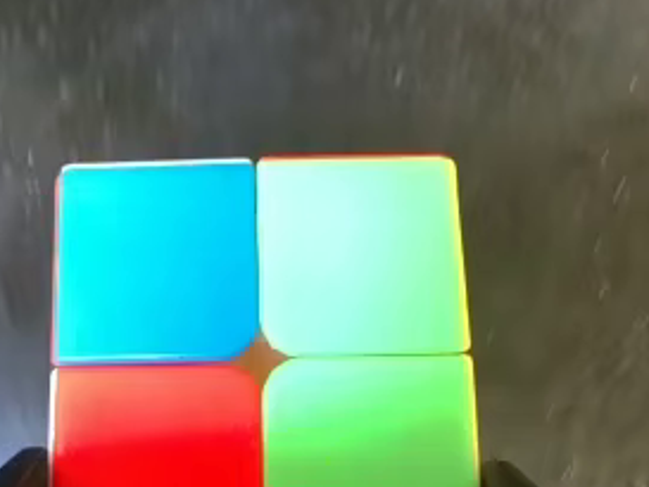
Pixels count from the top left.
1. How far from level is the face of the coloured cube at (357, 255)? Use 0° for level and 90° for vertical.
1°
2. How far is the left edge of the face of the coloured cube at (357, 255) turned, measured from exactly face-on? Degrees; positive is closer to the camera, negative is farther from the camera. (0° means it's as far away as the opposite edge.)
7
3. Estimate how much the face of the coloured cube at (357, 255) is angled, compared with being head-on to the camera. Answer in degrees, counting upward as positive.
9
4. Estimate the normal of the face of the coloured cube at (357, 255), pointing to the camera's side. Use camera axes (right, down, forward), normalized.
x=0.09, y=-0.17, z=-0.98
